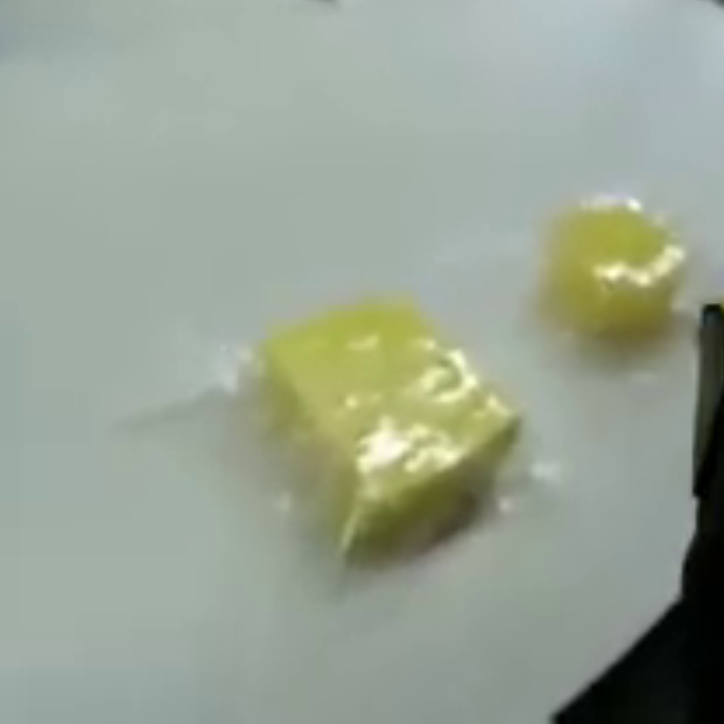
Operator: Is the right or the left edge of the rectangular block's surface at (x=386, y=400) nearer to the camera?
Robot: Left
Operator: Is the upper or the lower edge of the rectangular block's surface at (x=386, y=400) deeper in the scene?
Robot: Upper
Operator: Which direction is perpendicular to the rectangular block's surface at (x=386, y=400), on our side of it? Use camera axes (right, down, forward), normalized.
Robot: (0.24, -0.64, -0.73)
